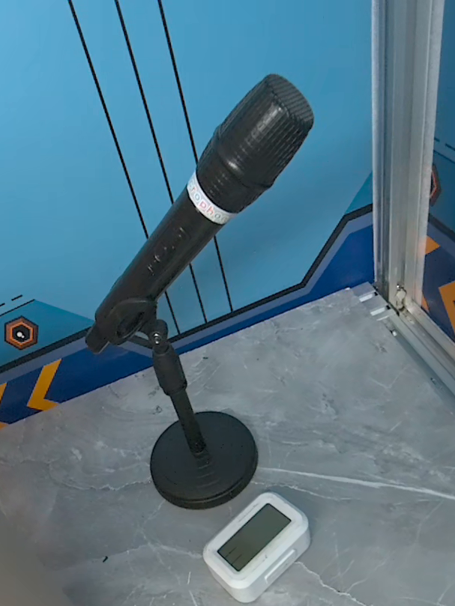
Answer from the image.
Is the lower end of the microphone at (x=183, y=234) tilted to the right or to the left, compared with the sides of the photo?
left
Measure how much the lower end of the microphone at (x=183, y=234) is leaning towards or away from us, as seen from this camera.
33° away
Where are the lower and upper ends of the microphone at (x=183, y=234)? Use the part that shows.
(x=92, y=351) and (x=296, y=89)
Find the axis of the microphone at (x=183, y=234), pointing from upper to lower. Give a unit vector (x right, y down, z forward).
[-0.62, 0.57, 0.54]
